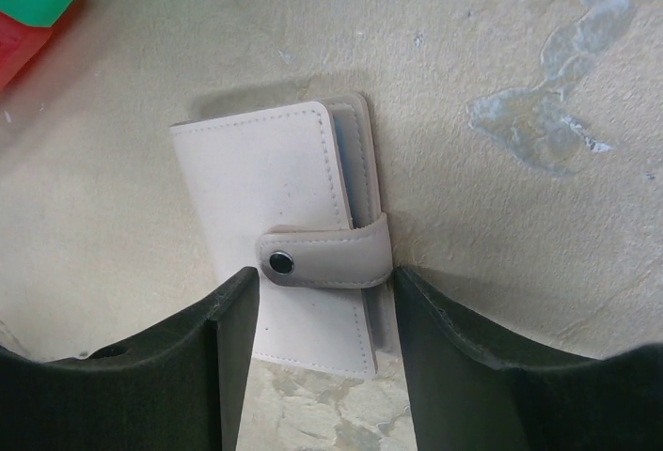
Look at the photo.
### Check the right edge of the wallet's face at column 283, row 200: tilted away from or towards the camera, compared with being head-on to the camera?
Towards

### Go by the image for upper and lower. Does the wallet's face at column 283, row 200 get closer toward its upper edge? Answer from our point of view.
Yes

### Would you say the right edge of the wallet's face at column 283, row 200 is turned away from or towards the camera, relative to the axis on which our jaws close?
Towards

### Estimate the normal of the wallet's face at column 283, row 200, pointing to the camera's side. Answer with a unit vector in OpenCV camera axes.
(-0.41, 0.32, -0.86)

